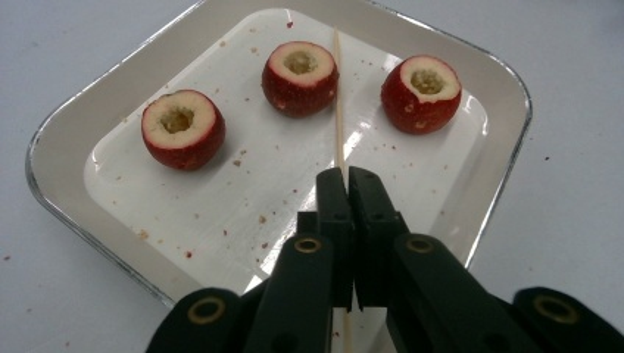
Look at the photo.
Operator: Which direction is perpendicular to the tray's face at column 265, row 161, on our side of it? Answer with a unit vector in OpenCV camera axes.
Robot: x=0.03, y=-0.46, z=-0.89
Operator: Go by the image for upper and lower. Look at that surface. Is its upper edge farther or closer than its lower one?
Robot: Farther.
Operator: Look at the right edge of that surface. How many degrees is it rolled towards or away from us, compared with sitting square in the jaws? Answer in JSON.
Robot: {"direction": "away", "degrees": 2}
